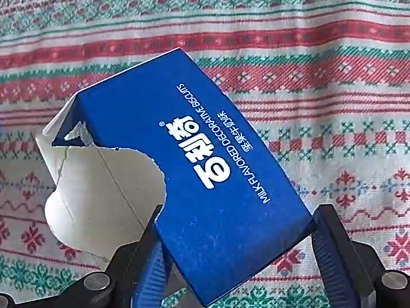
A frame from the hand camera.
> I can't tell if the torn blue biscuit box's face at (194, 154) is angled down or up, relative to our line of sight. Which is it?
Up.
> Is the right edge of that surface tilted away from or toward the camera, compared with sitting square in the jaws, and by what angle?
Away by 8°.
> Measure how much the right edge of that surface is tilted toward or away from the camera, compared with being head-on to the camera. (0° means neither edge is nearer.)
Away by 1°.
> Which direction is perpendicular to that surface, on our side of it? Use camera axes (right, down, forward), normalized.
x=0.04, y=-0.47, z=-0.88
